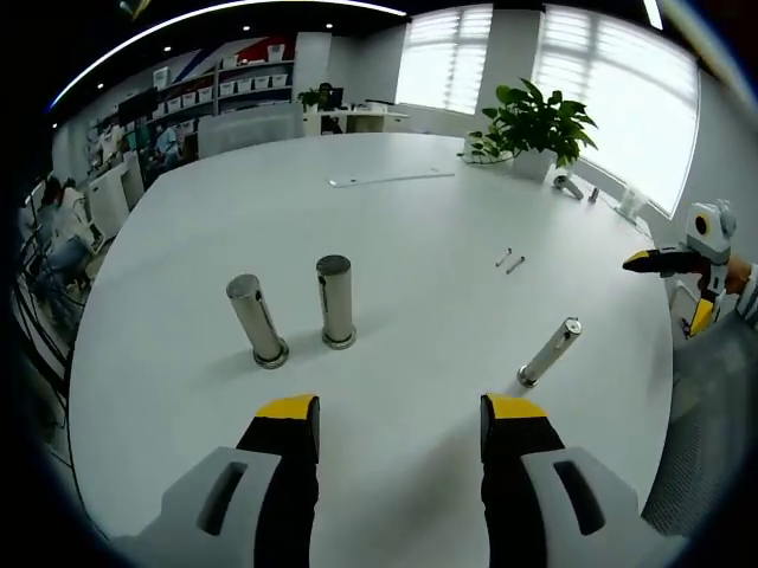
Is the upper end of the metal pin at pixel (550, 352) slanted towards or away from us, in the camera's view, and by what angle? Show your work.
Ends: upper (578, 320); lower (520, 382)
Axis, lower to upper (right, down, forward): (0.05, -0.73, -0.68)
Result: 42 deg towards us
